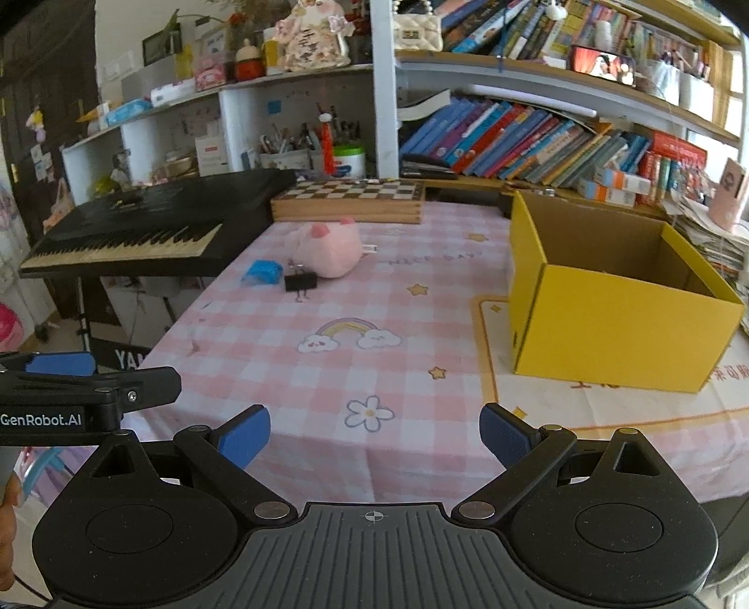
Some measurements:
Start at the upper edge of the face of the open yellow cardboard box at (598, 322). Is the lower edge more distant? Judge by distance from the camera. Yes.
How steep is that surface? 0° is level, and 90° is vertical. 89 deg.
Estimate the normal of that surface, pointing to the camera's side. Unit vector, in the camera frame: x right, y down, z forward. x=-0.26, y=0.56, z=-0.79
